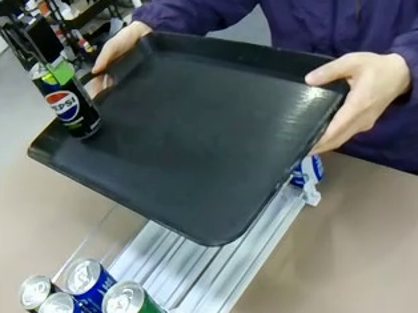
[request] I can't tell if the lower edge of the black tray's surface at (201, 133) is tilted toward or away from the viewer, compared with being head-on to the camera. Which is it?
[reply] toward
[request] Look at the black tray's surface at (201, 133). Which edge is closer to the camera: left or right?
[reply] right
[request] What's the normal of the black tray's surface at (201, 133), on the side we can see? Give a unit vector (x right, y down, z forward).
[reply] [-0.42, -0.63, -0.65]
